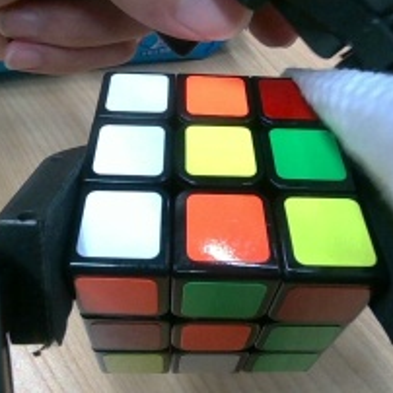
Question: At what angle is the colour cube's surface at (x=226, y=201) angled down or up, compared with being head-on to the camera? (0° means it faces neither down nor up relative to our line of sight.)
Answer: 31° up.

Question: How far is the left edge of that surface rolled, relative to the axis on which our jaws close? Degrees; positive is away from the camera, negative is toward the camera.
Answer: 0

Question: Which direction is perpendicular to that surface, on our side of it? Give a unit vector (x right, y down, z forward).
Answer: [0.07, -0.52, -0.85]

